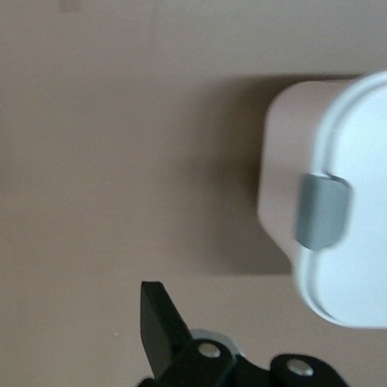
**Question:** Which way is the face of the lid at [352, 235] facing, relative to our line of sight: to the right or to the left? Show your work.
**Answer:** Normal (right, down, forward): [0.32, 0.35, -0.88]
Result: Right.

